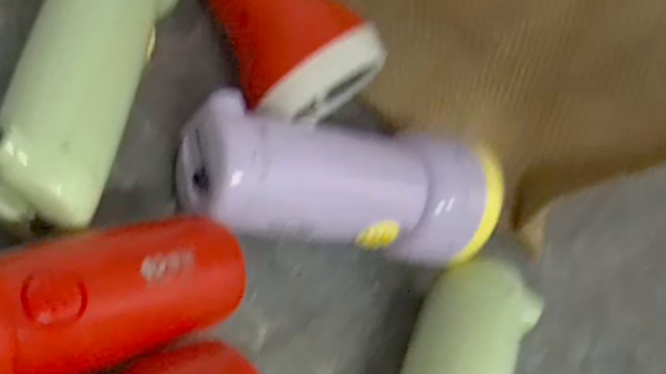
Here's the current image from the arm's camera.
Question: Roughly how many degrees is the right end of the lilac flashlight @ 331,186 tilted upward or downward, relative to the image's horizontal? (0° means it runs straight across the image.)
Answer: 12 degrees down.

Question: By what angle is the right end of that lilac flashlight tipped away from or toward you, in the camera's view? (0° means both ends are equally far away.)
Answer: 41 degrees away.

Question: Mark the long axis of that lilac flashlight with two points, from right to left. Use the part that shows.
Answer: 498,220 and 178,154

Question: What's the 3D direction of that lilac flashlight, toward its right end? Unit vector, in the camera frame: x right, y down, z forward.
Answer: [0.75, 0.17, 0.64]

